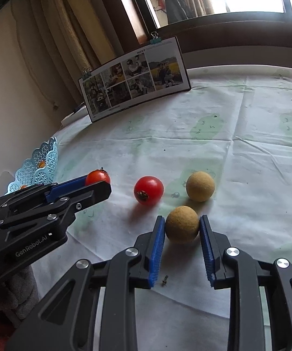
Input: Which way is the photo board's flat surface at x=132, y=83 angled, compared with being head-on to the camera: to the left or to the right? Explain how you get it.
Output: Normal (right, down, forward): (-0.29, 0.51, -0.81)
Result: to the left
